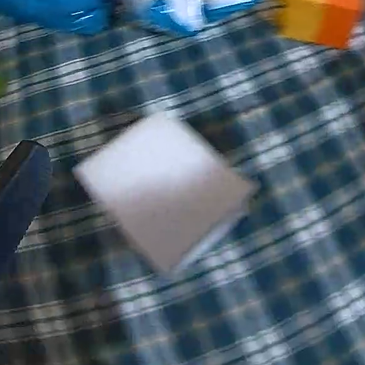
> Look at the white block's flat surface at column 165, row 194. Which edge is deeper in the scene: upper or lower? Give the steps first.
Normal (right, down, forward): [-0.01, -0.31, -0.95]
Result: The upper edge
